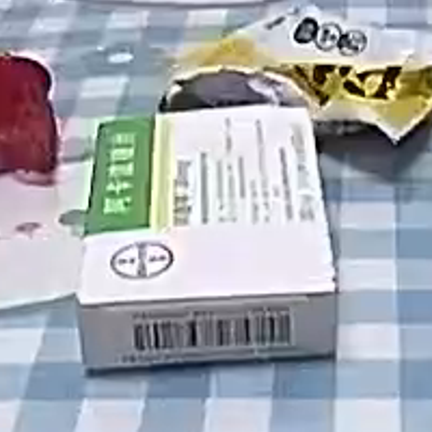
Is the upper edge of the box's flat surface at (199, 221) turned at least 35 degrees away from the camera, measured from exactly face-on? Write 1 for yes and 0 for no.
1

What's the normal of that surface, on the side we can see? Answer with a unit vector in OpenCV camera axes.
x=-0.05, y=-0.84, z=-0.54

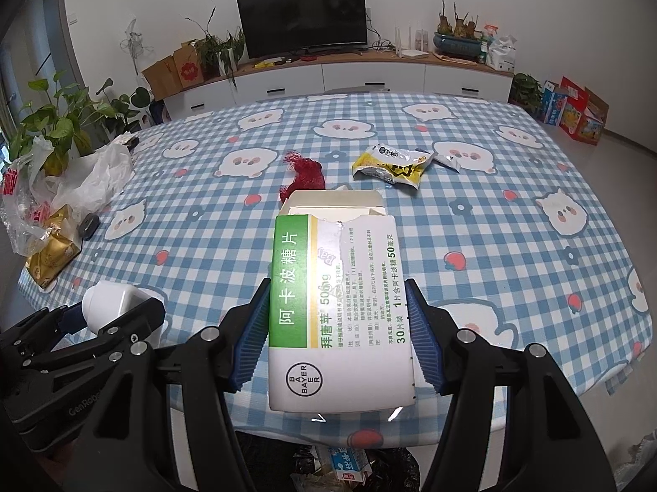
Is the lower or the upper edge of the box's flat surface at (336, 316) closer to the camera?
the lower edge

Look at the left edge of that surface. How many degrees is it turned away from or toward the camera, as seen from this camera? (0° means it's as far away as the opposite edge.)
toward the camera by 1 degree

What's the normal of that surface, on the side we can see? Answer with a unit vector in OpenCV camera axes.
x=0.00, y=-0.41, z=-0.91

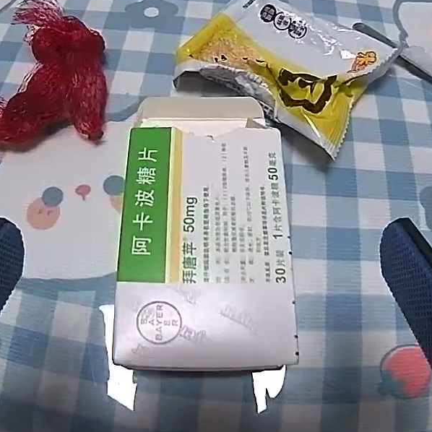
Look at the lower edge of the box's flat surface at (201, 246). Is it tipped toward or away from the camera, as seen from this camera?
toward the camera

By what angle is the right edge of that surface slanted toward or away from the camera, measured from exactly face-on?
away from the camera by 2 degrees

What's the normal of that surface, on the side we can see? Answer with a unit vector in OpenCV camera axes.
x=0.05, y=-0.36, z=-0.93

